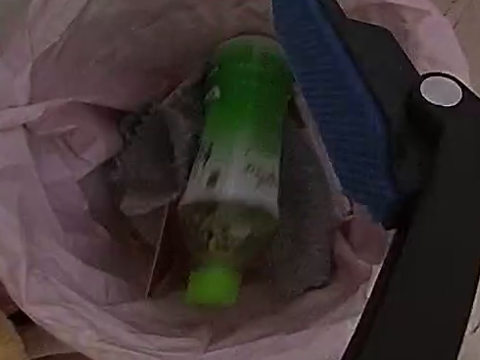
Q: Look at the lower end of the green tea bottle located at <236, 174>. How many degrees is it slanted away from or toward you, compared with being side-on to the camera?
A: Toward by 6 degrees.
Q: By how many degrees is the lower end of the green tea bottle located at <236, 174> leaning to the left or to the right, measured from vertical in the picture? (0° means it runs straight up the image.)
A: Left by 11 degrees.
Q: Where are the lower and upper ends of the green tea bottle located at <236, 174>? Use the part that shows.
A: <207, 307> and <257, 37>
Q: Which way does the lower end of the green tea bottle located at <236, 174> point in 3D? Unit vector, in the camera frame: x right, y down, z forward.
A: (-0.14, 0.99, -0.09)
